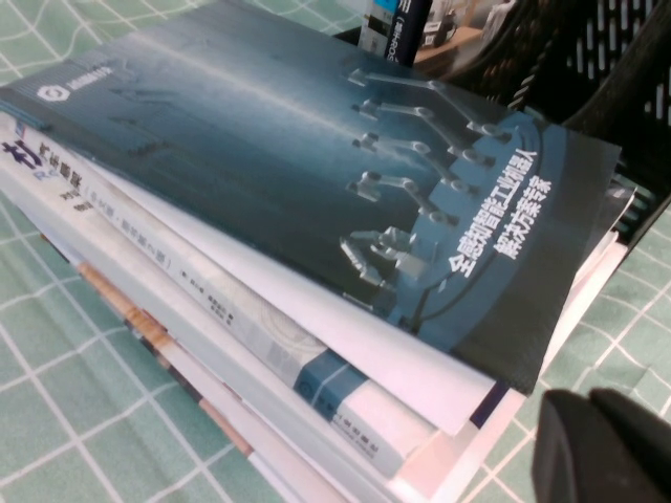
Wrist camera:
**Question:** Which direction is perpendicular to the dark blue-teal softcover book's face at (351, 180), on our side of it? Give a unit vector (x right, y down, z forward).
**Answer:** [0.19, -0.70, -0.69]

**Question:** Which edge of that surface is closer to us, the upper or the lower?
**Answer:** The lower edge.

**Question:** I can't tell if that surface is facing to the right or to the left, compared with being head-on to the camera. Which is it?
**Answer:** To the right.

